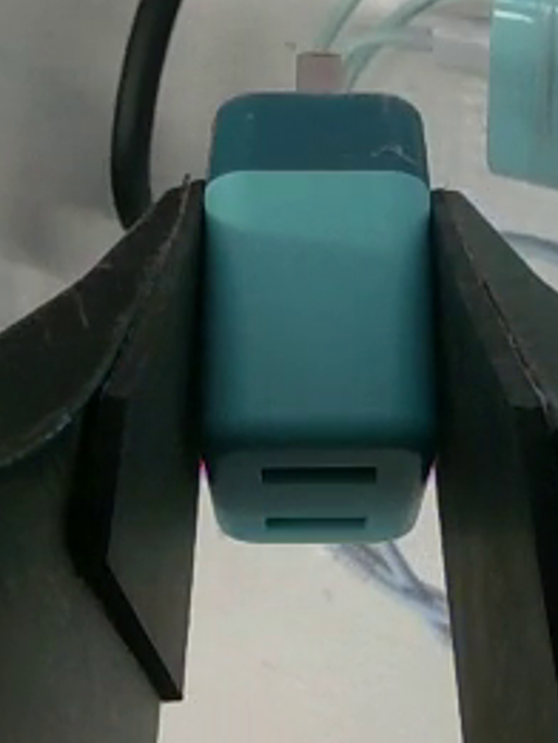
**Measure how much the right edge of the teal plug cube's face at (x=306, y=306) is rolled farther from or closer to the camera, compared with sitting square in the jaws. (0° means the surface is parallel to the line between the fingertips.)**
2° farther from the camera

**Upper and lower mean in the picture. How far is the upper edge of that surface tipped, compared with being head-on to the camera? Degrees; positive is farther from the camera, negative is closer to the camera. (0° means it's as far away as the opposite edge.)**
12

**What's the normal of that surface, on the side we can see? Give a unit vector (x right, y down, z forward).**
(-0.01, -0.16, -0.99)

